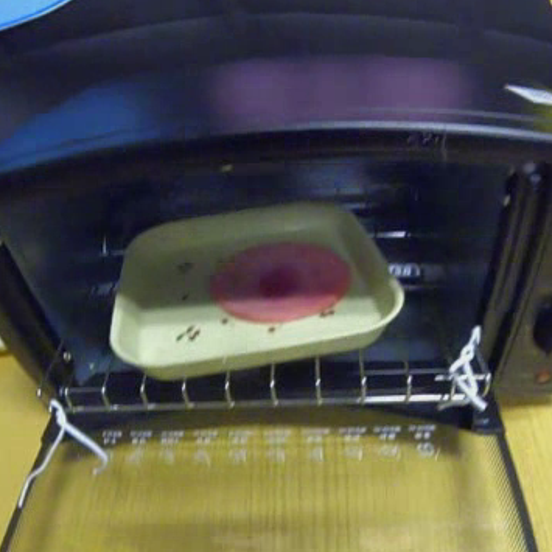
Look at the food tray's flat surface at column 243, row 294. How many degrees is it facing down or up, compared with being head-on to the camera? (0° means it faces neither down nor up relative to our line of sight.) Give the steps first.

Normal (right, down, forward): x=-0.11, y=-0.76, z=-0.64
Result: up by 47°

